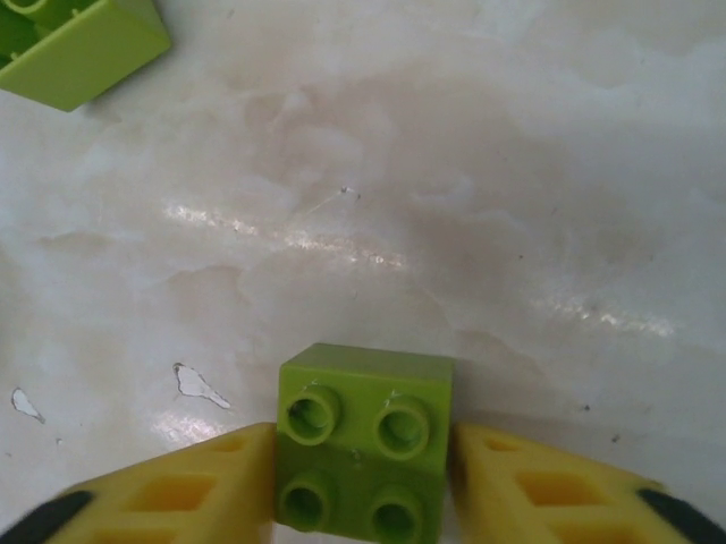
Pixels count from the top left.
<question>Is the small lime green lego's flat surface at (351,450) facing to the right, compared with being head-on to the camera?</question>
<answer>No</answer>
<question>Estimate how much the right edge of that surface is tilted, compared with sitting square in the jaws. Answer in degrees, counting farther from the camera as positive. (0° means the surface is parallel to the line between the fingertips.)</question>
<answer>-11</answer>
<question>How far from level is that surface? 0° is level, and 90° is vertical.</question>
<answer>2 deg</answer>
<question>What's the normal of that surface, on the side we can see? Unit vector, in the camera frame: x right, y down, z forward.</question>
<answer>[-0.19, 0.02, -0.98]</answer>
